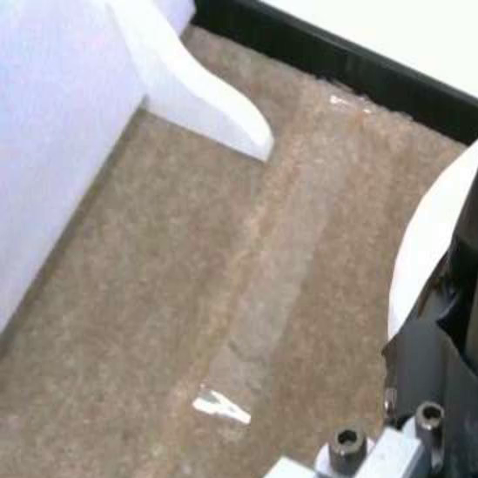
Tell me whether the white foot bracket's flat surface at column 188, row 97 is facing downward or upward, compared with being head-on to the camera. Down.
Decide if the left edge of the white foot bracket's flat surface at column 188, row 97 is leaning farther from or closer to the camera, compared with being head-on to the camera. Farther.
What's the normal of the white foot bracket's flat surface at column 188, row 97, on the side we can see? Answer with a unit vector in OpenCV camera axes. (-0.45, 0.77, -0.46)
